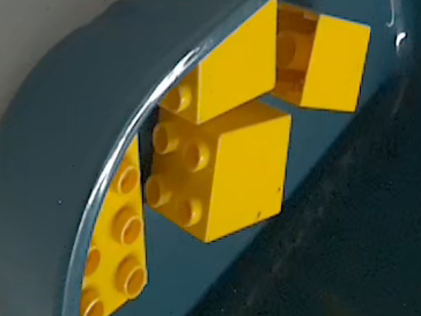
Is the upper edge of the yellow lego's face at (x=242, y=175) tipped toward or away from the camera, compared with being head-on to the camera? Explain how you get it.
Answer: Normal (right, down, forward): [0.67, 0.36, -0.65]
Result: Toward.
